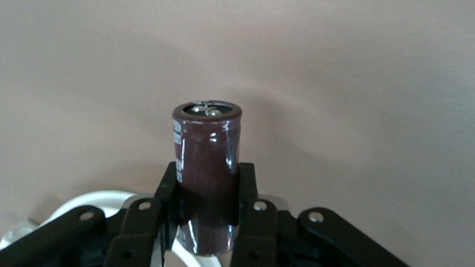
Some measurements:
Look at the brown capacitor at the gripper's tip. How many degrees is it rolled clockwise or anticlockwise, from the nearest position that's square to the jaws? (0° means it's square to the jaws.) clockwise by 1°
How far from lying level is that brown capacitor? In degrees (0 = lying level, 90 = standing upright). 1°
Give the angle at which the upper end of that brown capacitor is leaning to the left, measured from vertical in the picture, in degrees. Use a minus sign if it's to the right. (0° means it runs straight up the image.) 0
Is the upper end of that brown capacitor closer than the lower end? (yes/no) yes
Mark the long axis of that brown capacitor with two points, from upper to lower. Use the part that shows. (207,101) and (208,254)
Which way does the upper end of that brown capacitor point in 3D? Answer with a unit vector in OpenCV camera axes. x=0.01, y=-0.94, z=-0.33
